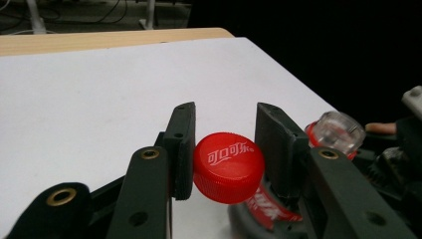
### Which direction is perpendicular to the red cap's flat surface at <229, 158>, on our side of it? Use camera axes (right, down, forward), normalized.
(0.08, -0.70, -0.71)

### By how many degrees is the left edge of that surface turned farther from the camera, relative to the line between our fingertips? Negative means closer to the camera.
-4

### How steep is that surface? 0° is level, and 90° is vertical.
12°

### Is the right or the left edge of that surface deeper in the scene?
the right edge

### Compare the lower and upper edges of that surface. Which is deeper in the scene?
the upper edge

